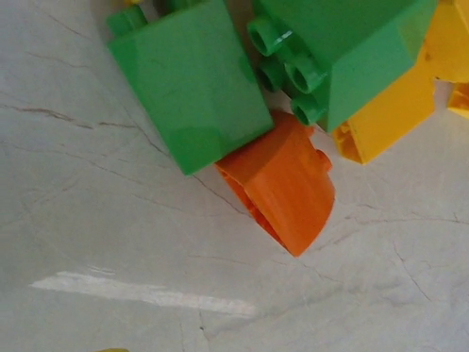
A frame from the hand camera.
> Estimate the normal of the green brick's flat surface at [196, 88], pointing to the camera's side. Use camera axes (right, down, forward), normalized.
(0.31, 0.26, -0.91)
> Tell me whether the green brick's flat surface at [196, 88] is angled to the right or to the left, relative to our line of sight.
to the right
